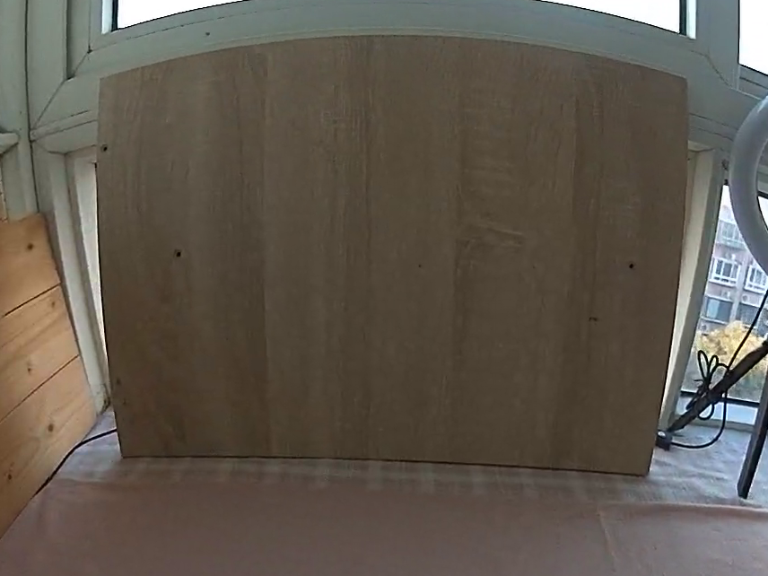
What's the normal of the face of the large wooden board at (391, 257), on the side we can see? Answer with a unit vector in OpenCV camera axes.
(-0.06, 0.06, -1.00)

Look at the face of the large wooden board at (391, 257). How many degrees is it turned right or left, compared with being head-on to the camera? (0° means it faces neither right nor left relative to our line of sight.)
3 degrees left.

